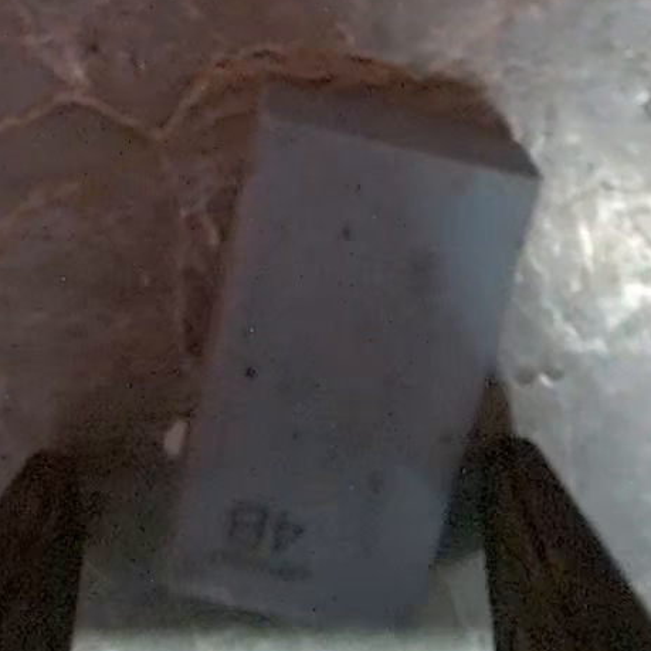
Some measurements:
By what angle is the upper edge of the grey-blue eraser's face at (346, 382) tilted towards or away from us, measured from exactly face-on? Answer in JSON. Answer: {"direction": "towards", "degrees": 34}
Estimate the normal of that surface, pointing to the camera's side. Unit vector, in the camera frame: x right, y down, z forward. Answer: (0.03, 0.53, -0.85)
